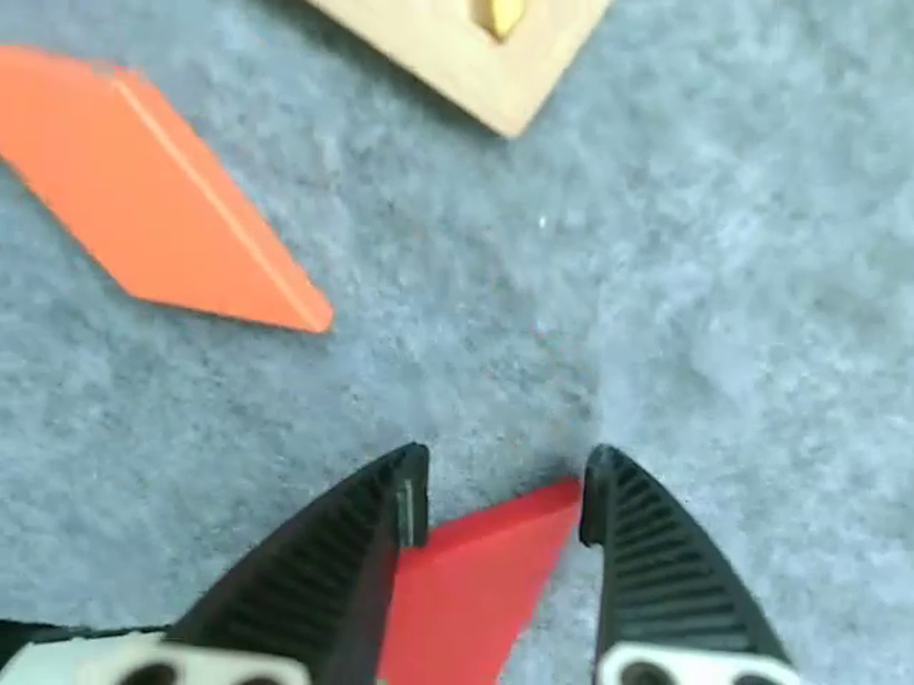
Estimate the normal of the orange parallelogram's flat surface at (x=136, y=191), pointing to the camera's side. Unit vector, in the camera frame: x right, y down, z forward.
[-0.09, 0.45, -0.89]
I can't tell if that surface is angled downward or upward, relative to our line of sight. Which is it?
Down
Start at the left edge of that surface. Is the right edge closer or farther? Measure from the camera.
Closer
